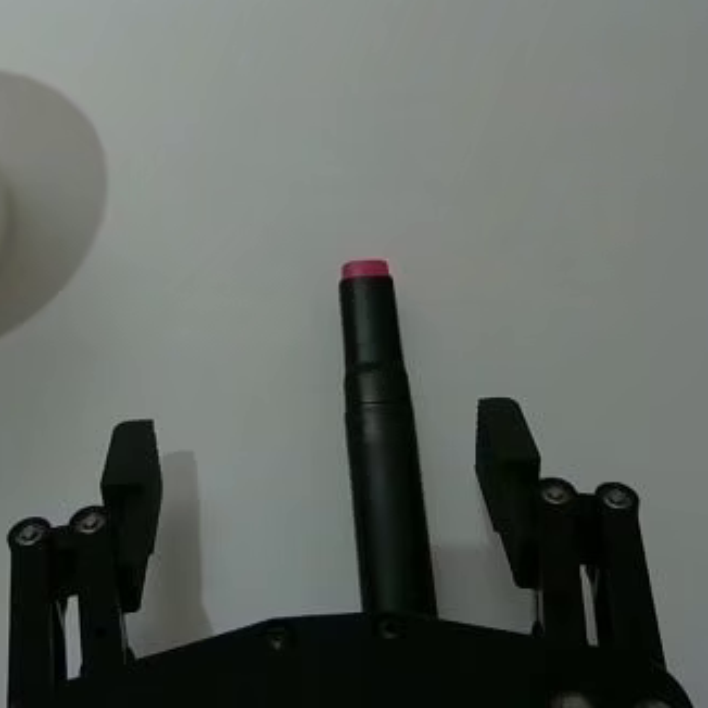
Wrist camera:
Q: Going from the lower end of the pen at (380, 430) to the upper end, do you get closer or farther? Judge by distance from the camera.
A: Farther.
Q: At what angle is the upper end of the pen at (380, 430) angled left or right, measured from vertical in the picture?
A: 5 degrees left.
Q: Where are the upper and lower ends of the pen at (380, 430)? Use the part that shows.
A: (365, 260) and (397, 618)
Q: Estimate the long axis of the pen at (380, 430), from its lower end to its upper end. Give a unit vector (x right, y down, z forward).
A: (-0.07, -0.93, 0.36)
